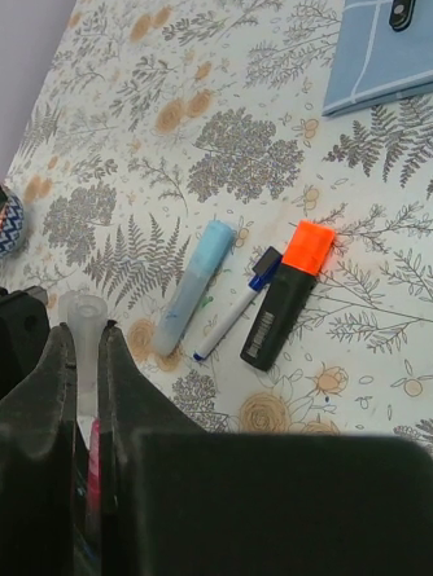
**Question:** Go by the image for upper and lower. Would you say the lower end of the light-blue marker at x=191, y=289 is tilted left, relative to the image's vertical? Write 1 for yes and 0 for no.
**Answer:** 1

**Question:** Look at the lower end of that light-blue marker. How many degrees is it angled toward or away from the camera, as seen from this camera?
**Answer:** Away from the camera by 11°

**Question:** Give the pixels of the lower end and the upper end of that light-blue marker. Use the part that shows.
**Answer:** x=157, y=353 and x=225, y=224

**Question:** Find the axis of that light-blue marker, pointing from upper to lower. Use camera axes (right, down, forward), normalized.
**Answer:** (-0.46, 0.87, 0.16)

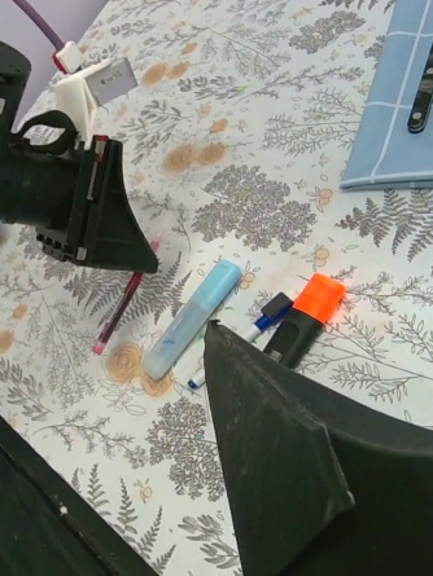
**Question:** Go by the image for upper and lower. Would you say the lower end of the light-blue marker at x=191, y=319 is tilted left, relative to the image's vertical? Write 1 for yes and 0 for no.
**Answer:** 1

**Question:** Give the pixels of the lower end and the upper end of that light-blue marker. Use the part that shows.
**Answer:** x=149, y=376 and x=233, y=263

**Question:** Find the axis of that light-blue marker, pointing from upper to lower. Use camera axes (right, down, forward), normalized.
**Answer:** (-0.59, 0.81, -0.09)

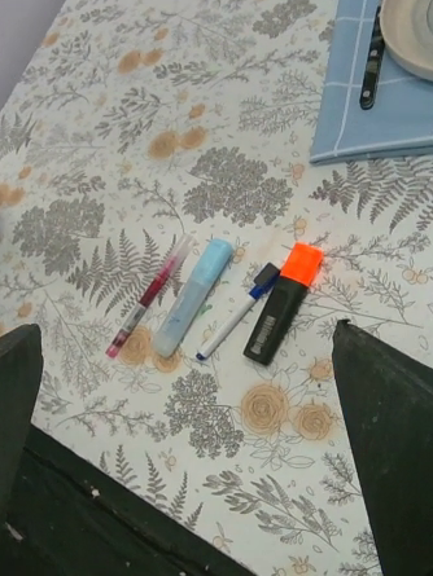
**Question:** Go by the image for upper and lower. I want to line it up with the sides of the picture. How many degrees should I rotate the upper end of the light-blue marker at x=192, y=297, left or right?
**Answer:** Turn it left by 30°

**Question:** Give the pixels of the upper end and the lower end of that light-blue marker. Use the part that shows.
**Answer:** x=224, y=240 and x=159, y=354

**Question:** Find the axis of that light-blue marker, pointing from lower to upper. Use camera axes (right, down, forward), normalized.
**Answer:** (0.49, -0.87, 0.03)

